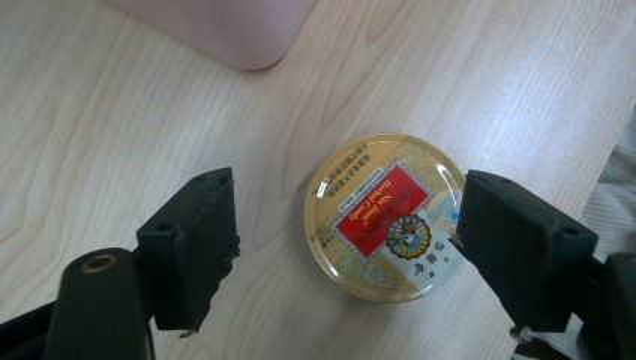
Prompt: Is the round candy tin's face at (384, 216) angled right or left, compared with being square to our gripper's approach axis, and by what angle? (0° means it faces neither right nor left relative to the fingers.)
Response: Left by 5 degrees

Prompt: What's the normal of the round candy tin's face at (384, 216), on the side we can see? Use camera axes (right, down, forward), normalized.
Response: [-0.07, -0.10, -0.99]

